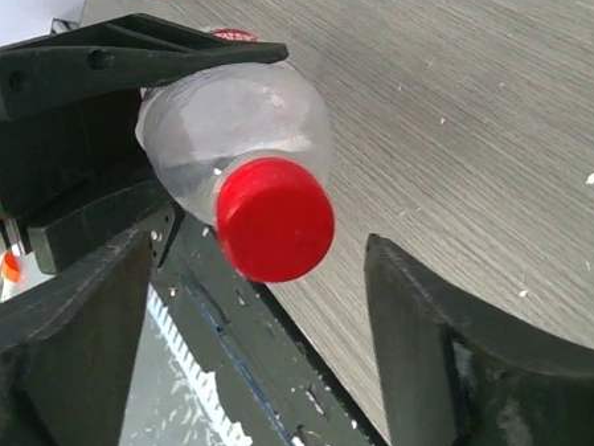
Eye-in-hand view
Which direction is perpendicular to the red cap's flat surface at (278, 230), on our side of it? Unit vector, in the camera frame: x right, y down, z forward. x=0.09, y=0.38, z=-0.92
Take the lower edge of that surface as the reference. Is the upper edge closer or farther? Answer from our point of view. closer
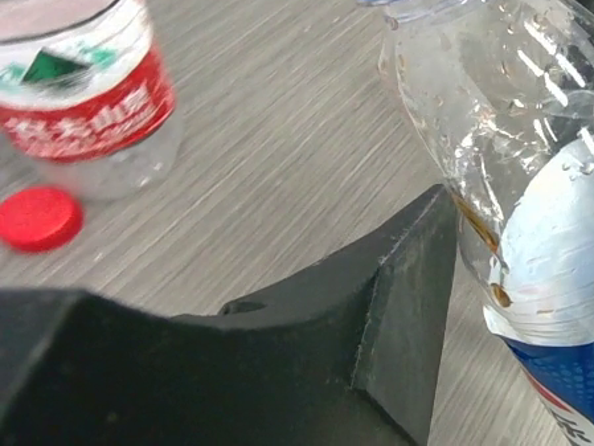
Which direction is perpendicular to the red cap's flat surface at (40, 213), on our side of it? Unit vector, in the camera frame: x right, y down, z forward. x=-0.06, y=-0.41, z=-0.91
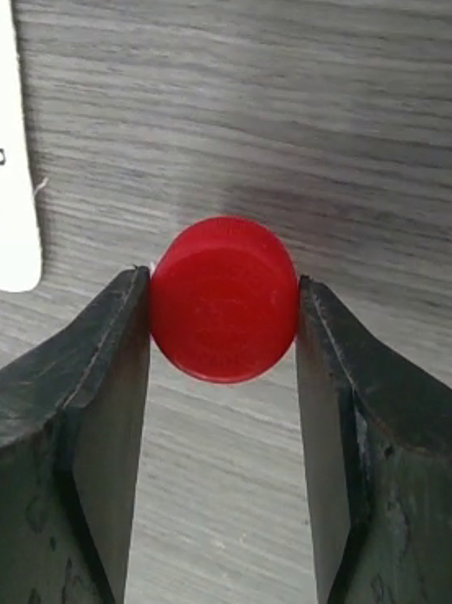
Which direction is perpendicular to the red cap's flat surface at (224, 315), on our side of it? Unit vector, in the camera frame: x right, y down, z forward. x=-0.05, y=0.31, z=-0.95
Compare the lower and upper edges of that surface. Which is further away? lower
